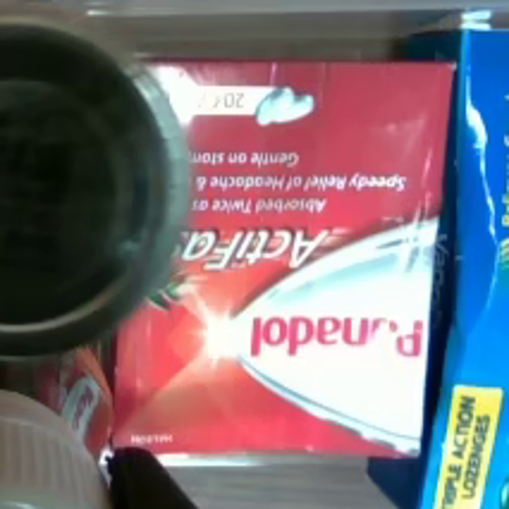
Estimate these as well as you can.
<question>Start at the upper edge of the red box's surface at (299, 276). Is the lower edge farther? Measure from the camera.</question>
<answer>yes</answer>
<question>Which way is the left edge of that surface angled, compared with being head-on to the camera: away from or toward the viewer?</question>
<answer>toward</answer>
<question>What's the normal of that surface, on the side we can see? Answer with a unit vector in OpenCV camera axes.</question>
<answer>[0.31, 0.22, -0.92]</answer>
